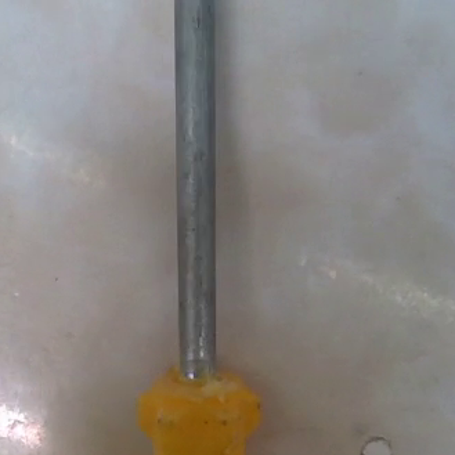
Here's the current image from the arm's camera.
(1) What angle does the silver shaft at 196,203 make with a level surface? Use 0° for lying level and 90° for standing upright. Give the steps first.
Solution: Ends: upper 196,0; lower 197,378
Axis, lower to upper (right, down, forward): (0.00, -1.00, 0.00)
Up: (0.05, 0.06, -1.00)
Result: 3 degrees
